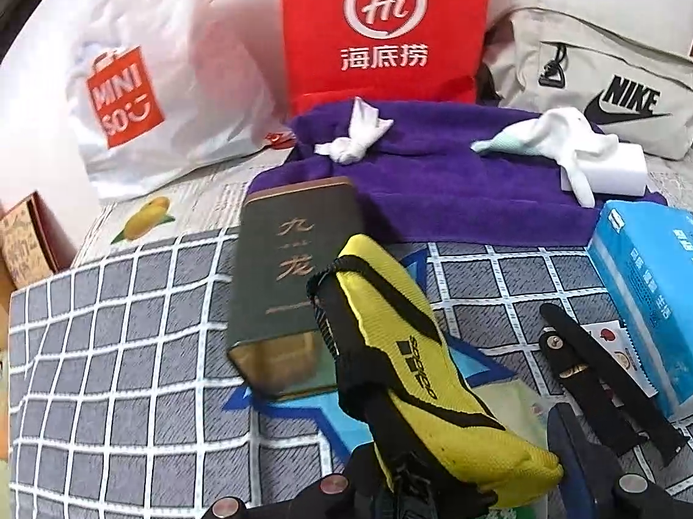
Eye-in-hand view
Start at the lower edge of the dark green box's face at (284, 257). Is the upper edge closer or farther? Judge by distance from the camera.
farther
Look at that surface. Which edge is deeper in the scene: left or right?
left
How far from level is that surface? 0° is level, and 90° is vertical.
1 degree
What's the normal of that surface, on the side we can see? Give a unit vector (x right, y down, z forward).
[-0.13, -0.70, -0.70]
